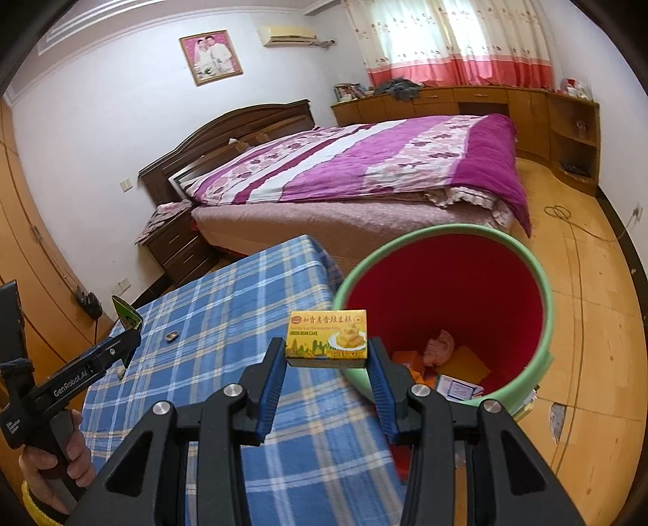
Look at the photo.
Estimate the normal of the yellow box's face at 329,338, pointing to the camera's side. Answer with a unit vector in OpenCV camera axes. x=-0.08, y=-0.70, z=-0.71
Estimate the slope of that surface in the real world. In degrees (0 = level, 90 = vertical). 16°.
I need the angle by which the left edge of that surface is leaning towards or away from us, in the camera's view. Away from us by 4°.
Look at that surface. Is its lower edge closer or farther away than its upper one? Closer.
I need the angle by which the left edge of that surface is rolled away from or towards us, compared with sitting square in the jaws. Away from us by 5°.
